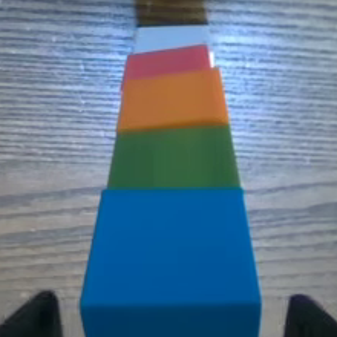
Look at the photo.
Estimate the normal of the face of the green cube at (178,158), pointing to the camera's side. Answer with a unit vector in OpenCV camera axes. (-0.02, -0.81, -0.59)
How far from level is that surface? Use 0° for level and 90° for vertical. 88 degrees
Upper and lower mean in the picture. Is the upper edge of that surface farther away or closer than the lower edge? Farther away
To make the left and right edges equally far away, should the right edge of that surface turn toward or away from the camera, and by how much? 0 degrees
